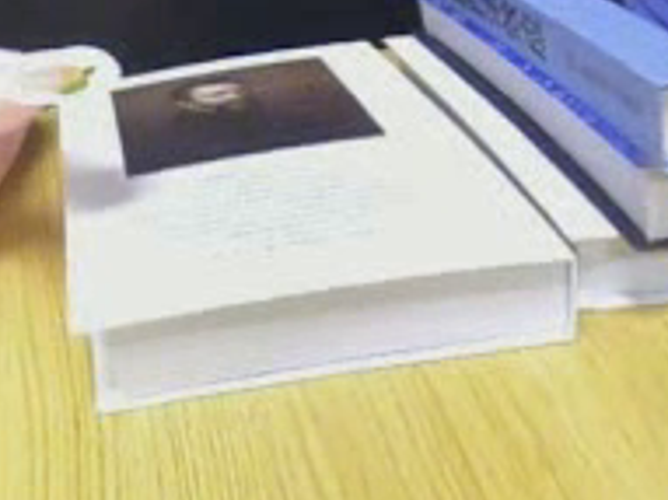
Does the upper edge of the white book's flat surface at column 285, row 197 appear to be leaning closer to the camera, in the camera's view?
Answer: no
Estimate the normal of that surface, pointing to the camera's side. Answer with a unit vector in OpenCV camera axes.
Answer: (-0.13, -0.85, -0.51)
